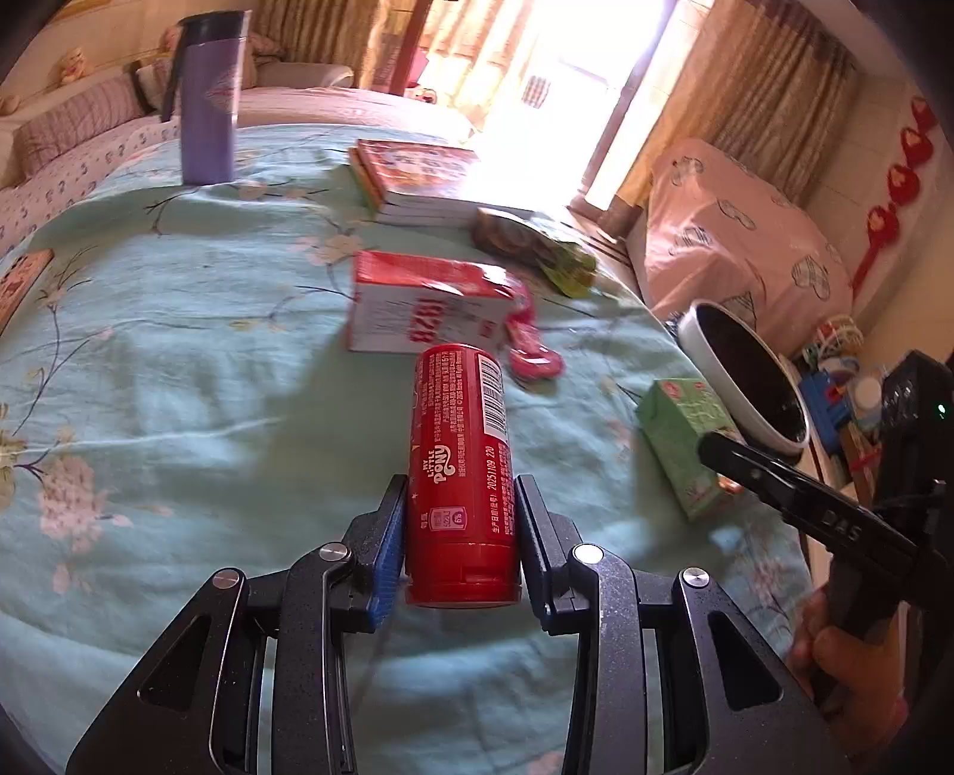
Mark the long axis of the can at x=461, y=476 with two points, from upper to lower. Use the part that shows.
x=461, y=344 and x=461, y=607

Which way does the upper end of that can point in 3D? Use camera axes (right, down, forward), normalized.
x=-0.02, y=-0.81, z=0.59

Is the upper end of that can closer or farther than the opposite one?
Farther.

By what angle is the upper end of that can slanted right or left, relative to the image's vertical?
0°.

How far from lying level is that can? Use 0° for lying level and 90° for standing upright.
3°.

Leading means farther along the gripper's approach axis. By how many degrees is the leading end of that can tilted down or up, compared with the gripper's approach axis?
Up by 39°.

